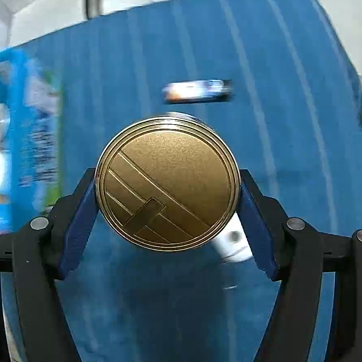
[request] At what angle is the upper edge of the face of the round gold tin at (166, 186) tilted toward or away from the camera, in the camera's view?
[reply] 10° toward
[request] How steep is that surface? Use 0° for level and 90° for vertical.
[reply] 13°
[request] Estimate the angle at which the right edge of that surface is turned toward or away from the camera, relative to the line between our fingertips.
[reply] 4° toward
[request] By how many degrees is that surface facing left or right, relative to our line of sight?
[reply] 4° left
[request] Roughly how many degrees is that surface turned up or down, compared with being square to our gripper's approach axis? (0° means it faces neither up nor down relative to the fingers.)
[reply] 22° up
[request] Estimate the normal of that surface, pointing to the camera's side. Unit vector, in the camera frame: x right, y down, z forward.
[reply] x=-0.02, y=0.16, z=-0.99
